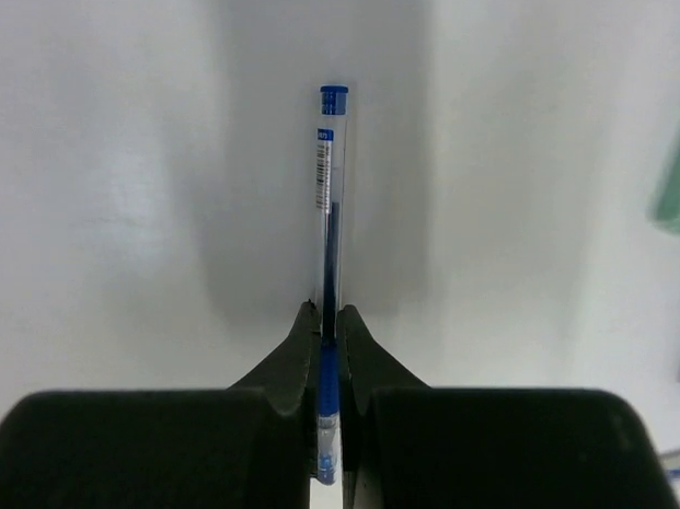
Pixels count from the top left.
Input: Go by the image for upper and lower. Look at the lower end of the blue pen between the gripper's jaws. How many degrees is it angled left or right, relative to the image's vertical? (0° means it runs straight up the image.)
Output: 0°.
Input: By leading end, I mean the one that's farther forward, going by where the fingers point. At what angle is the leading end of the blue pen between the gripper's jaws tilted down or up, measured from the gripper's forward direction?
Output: Up by 55°.
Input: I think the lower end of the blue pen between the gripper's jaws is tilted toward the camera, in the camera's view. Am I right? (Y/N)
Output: N
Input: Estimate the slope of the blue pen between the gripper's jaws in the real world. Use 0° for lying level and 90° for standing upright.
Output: 7°.
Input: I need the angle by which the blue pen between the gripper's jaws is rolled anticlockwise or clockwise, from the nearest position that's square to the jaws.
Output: Clockwise by 1°.
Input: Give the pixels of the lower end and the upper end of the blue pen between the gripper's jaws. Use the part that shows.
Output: (329, 484) and (329, 85)
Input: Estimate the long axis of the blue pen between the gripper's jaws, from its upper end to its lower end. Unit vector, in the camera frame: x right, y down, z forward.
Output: (-0.01, 0.97, 0.25)
